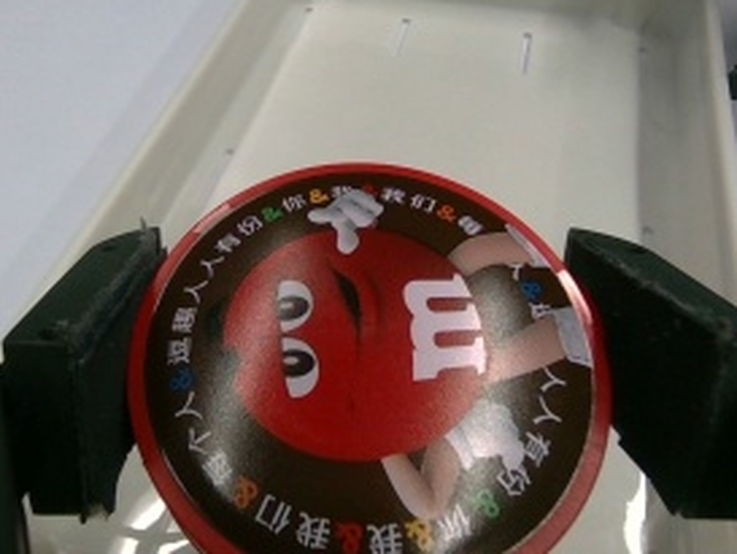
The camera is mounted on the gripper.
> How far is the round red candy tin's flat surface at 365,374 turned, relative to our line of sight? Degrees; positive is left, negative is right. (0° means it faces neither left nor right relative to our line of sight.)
-5
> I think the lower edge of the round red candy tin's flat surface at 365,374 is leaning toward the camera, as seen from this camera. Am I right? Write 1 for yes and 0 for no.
1
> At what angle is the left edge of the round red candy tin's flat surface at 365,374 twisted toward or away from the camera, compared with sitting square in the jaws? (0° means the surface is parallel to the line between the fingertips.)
0°
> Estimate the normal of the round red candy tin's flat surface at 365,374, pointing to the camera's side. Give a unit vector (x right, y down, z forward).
(0.08, -0.41, -0.91)
